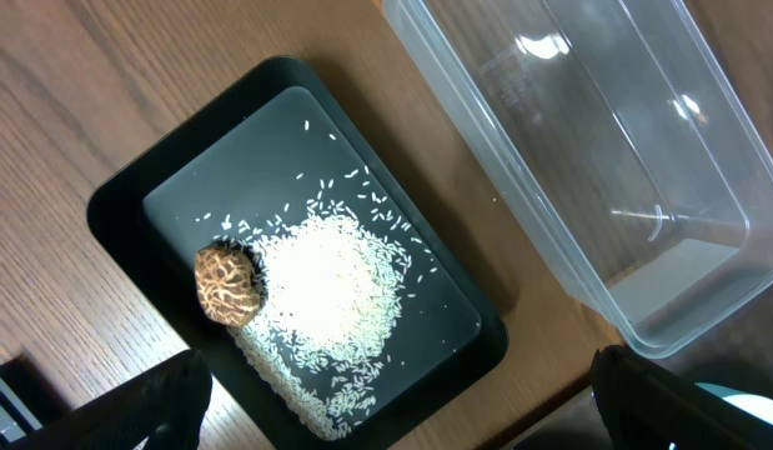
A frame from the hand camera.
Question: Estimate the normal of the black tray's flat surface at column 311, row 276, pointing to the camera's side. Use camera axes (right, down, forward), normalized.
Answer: [0.03, 0.07, -1.00]

